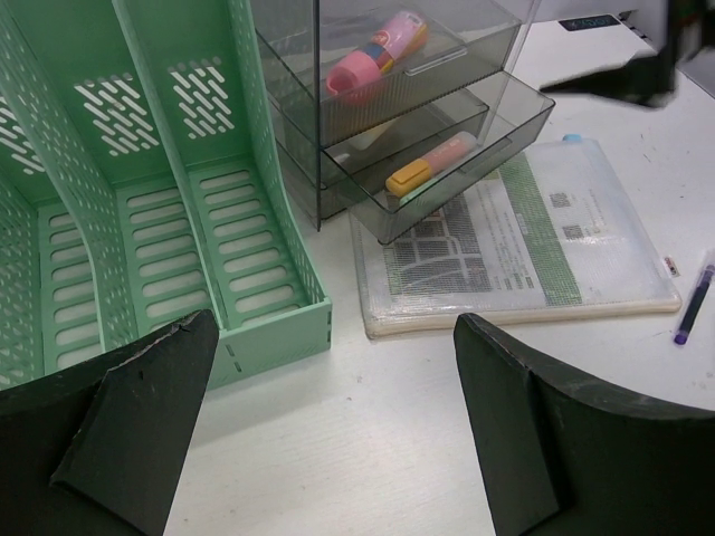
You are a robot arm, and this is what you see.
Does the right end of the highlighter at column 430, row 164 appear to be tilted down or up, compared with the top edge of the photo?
Up

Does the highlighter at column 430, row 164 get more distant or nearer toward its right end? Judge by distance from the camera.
More distant

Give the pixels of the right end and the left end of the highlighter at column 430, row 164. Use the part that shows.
column 475, row 137 and column 388, row 190

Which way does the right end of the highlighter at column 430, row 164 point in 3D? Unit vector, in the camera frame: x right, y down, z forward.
x=0.75, y=-0.52, z=0.42

